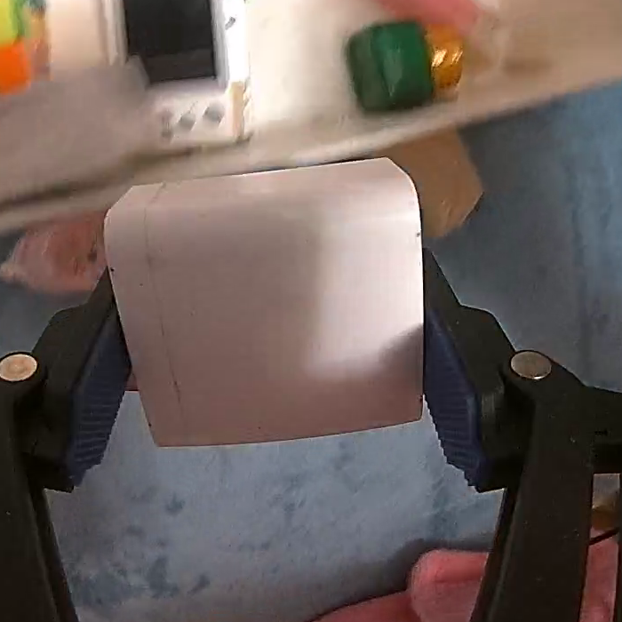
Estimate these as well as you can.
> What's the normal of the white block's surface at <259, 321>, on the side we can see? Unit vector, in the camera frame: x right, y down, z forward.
x=0.11, y=0.43, z=-0.90
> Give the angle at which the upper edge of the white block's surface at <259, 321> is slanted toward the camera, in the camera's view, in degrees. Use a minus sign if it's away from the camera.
26
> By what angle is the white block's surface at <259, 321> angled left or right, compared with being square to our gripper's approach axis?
Right by 1°.
